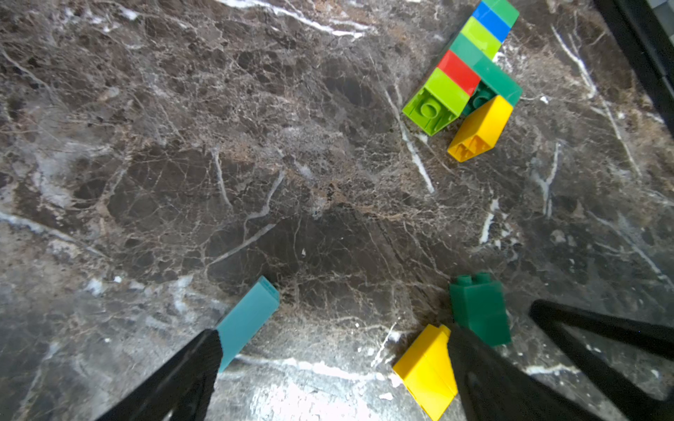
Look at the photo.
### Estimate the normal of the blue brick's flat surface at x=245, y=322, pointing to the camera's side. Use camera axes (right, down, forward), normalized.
[0.25, -0.14, -0.96]

